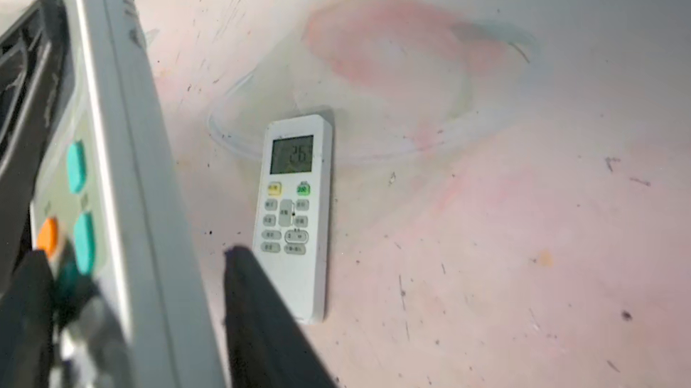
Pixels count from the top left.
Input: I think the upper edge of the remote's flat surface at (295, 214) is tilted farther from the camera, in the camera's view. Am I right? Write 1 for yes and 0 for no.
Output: 1
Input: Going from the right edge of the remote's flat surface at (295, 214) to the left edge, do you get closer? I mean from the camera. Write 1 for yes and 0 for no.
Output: 0
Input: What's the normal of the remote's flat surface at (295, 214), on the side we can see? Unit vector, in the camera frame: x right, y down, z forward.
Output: x=-0.52, y=-0.32, z=-0.79
